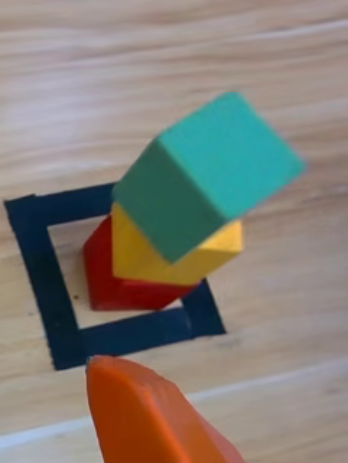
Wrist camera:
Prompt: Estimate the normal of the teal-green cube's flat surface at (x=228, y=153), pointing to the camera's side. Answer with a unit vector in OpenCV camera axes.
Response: [0.41, -0.39, -0.83]

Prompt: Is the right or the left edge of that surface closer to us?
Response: the left edge

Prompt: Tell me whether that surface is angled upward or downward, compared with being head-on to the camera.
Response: upward

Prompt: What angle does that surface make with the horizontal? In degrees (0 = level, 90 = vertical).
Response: 5 degrees

